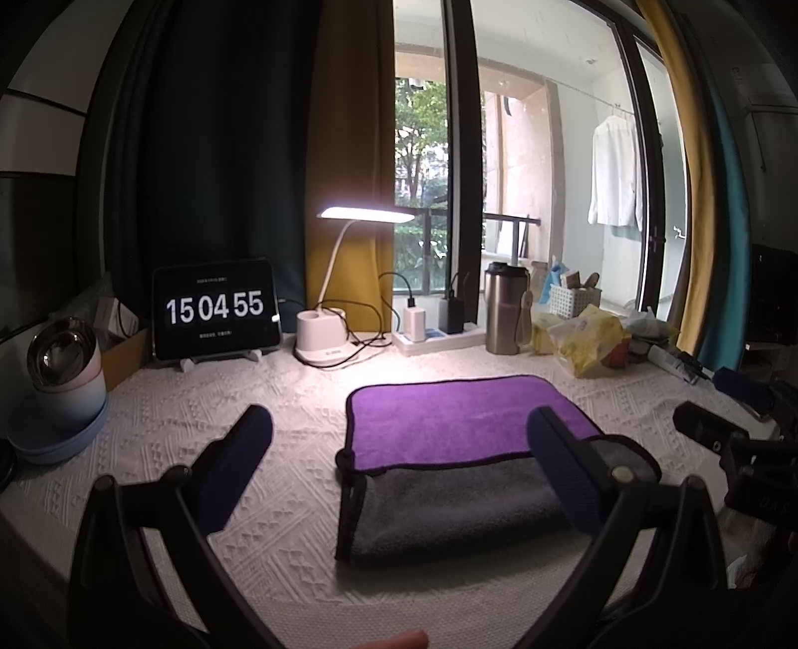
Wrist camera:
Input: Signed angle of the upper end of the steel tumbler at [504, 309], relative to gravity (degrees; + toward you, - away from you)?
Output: -1
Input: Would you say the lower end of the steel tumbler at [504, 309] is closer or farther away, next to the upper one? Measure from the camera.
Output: Farther away.
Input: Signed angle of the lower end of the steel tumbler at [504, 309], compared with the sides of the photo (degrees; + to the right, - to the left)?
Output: -6
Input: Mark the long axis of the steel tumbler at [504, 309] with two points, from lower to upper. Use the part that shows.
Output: [499, 355] and [509, 263]
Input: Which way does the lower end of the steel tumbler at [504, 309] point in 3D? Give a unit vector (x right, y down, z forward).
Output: [-0.02, 0.95, 0.30]
